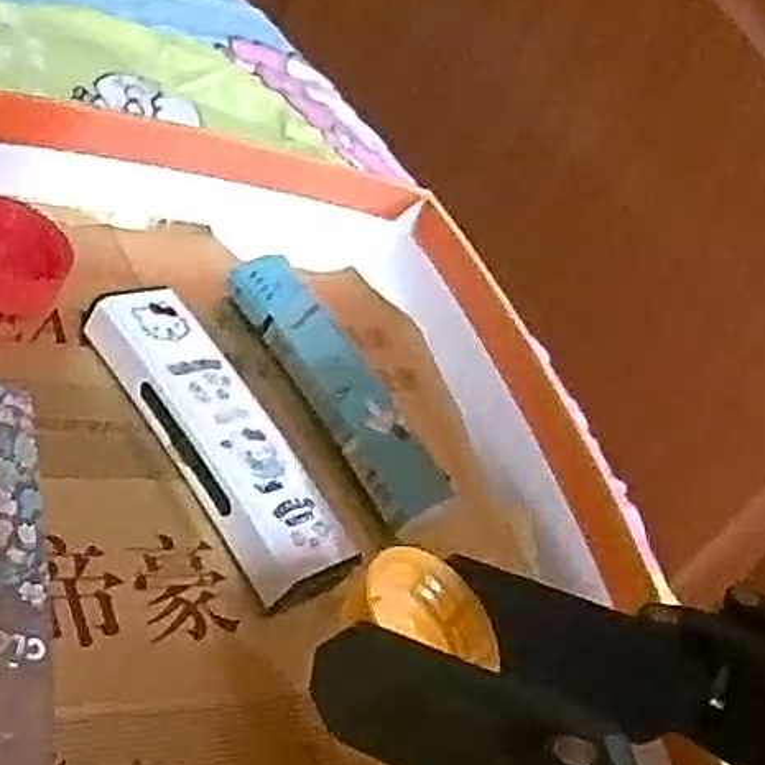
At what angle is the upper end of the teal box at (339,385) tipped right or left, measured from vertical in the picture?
35 degrees left
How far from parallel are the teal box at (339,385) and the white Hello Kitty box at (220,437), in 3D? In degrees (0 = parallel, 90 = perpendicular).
1 degree
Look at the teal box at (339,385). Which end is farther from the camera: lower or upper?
upper
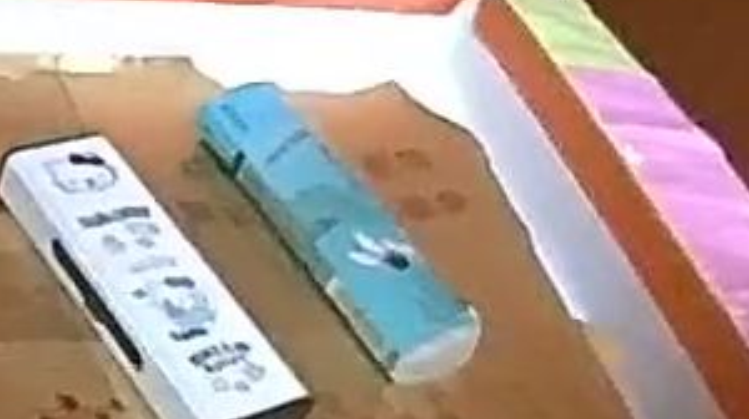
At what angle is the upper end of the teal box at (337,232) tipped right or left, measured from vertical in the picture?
40 degrees left
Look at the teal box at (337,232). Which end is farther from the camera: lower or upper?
upper
